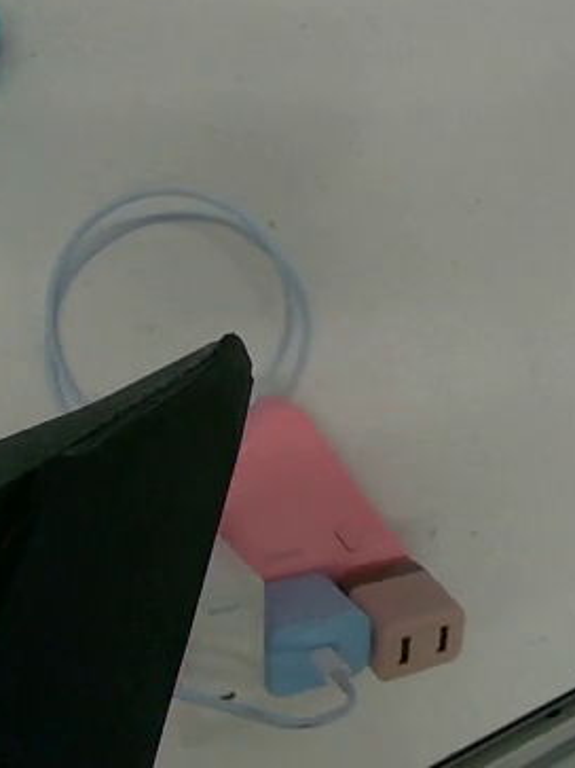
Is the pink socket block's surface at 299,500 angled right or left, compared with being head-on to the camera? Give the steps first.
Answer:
Normal (right, down, forward): [0.33, 0.14, -0.93]
Result: Right.
